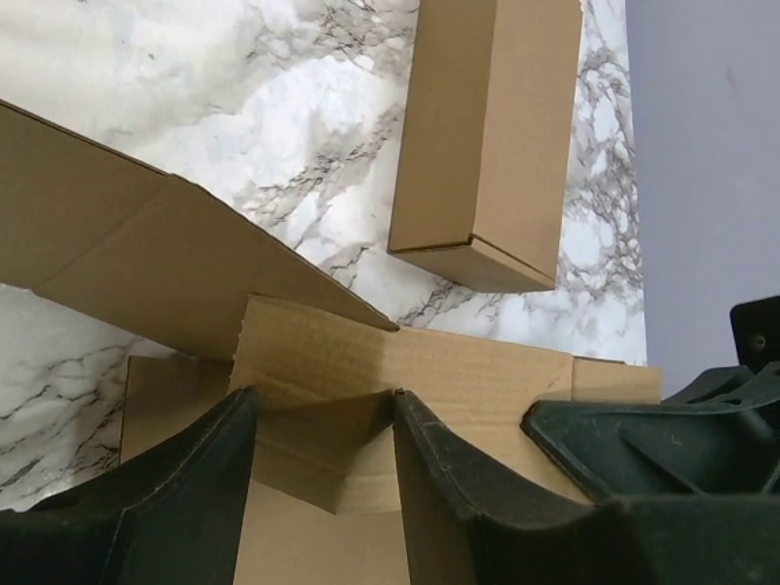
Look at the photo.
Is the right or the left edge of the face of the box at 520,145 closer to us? Left
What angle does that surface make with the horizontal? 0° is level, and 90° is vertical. 1 degree
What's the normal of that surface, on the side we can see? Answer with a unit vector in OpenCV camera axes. (0.75, -0.03, -0.66)
